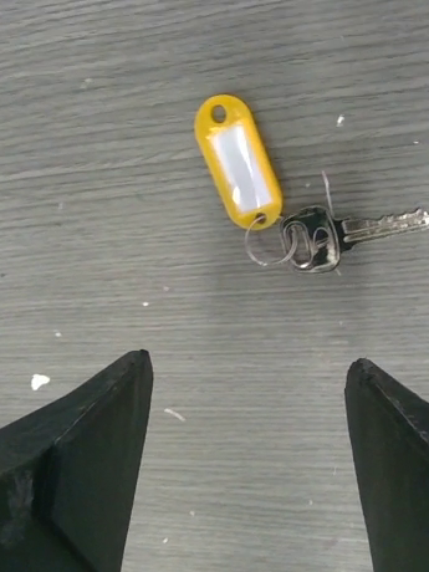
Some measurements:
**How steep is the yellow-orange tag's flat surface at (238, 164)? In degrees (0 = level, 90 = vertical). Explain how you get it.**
Normal (right, down, forward): [-0.32, 0.27, -0.91]
Up: [-0.27, 0.28, -0.92]
Result: 3°

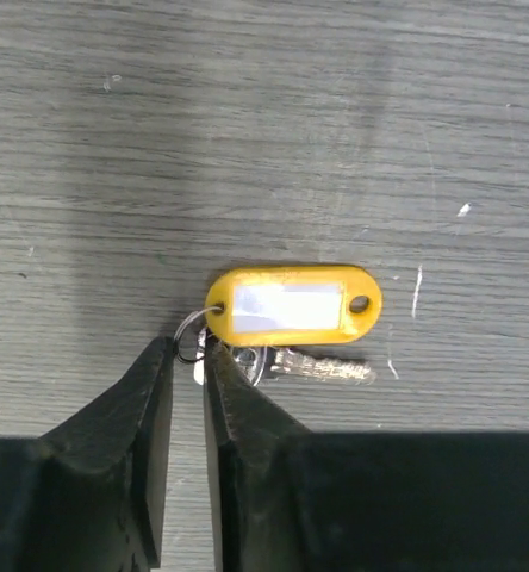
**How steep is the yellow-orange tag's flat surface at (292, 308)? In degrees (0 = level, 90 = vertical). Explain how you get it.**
Normal (right, down, forward): [0.14, 0.37, -0.92]
Up: [0.14, 0.45, -0.88]
Result: 5°

